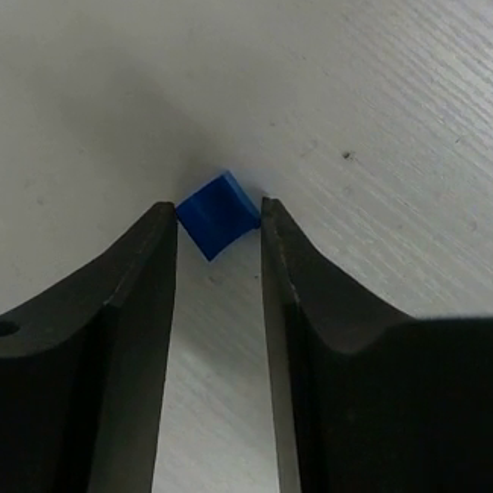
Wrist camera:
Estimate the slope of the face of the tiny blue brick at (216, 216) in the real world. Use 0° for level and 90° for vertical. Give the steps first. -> Normal (right, down, forward): [-0.06, 0.27, -0.96]
Up: [-0.11, 0.26, -0.96]
Result: 3 degrees.
